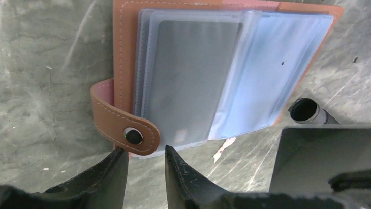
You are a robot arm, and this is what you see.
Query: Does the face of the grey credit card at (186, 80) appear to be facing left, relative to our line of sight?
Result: nope
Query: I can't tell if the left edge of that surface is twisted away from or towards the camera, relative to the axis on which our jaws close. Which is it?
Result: towards
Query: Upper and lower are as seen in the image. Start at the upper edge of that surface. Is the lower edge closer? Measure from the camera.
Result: nope
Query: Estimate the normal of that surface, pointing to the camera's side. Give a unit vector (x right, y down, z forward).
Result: x=0.50, y=0.50, z=-0.70
